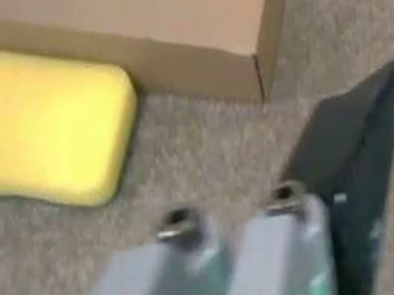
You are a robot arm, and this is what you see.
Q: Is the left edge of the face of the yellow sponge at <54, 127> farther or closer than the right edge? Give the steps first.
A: Normal (right, down, forward): [-0.14, -0.35, -0.93]
Result: farther
